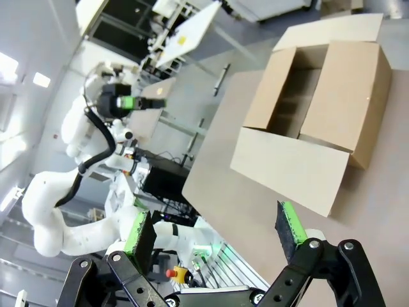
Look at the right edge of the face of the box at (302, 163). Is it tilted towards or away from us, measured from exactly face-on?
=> Towards us.
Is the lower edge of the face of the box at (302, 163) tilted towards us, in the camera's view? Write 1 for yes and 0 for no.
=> 1
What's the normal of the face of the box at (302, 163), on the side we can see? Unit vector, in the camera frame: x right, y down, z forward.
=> [-0.84, -0.26, -0.48]
